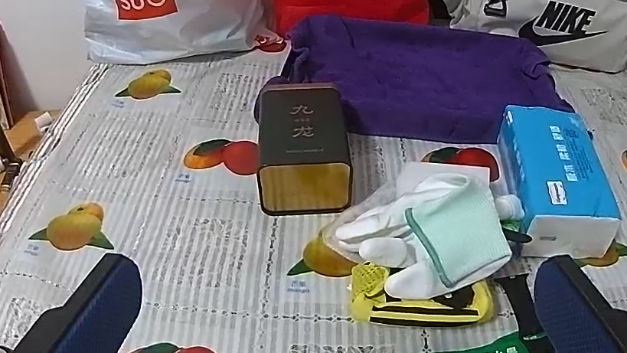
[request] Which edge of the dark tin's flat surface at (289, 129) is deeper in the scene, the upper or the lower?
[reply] upper
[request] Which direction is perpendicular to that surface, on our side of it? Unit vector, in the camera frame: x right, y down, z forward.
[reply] [-0.02, -0.70, -0.71]
